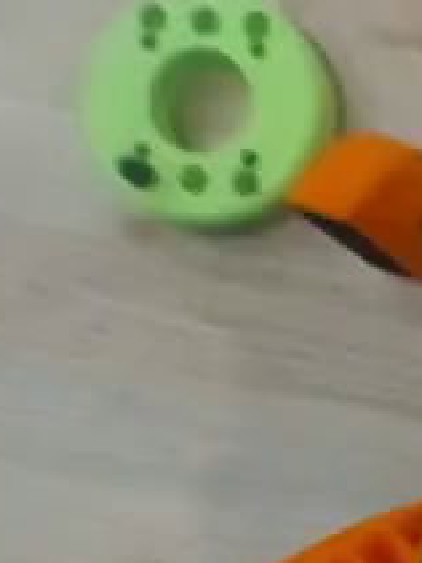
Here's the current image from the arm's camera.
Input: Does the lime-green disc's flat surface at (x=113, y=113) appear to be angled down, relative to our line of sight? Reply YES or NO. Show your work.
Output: Normal (right, down, forward): [-0.42, -0.18, -0.89]
Result: NO
